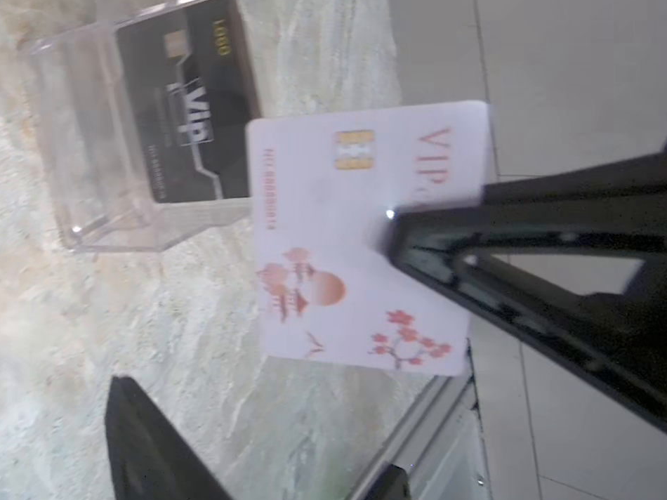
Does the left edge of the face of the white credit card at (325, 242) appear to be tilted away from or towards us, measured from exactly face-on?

towards us

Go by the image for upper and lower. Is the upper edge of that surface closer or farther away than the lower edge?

closer

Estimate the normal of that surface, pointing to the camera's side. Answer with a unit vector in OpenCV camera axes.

(0.16, 0.42, -0.89)

